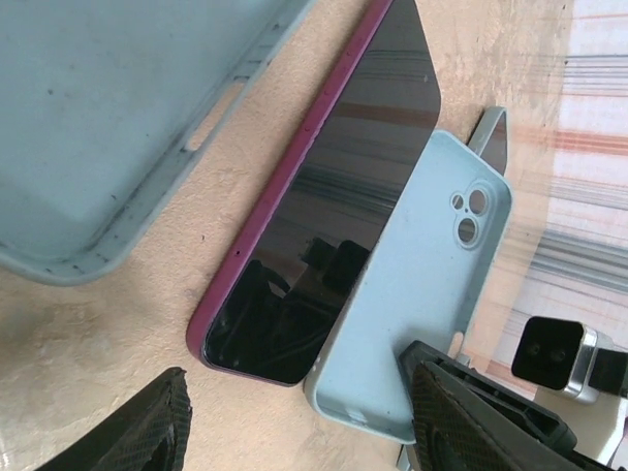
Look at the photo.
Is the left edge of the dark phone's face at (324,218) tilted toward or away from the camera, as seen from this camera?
Toward the camera
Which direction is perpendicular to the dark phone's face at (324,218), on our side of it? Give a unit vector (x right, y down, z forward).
x=0.77, y=0.28, z=-0.57
